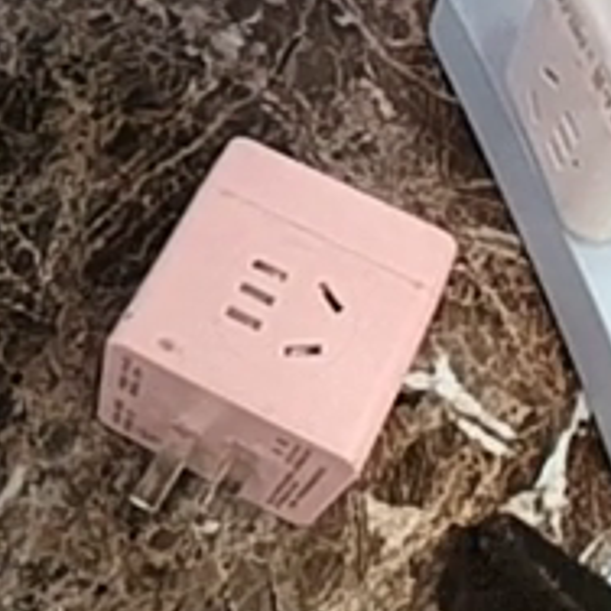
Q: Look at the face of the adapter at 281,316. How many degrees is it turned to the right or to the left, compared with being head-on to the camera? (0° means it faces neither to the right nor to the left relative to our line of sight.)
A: Right by 11 deg
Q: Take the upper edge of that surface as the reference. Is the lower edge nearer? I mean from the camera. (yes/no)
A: Yes
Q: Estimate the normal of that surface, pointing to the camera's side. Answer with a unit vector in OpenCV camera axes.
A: [0.19, -0.39, -0.90]
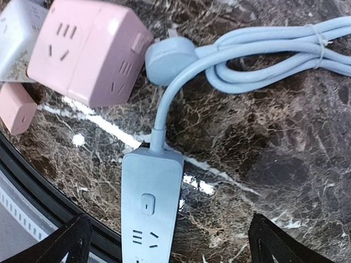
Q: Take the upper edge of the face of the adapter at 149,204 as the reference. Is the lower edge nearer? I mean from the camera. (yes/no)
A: No
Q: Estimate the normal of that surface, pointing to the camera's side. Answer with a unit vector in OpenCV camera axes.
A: [-0.13, 0.14, -0.98]
